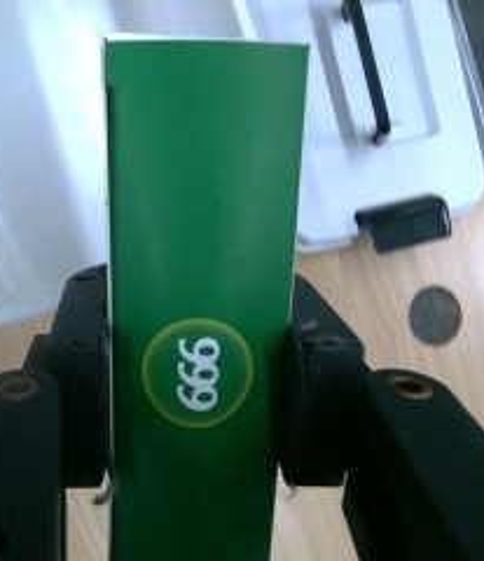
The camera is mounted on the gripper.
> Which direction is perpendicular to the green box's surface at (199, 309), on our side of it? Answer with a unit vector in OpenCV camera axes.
x=0.21, y=0.21, z=-0.96
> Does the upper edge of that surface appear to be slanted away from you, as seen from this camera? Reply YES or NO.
NO
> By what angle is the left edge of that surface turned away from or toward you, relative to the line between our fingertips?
Toward me by 1°
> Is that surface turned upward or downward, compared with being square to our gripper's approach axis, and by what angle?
Upward by 6°
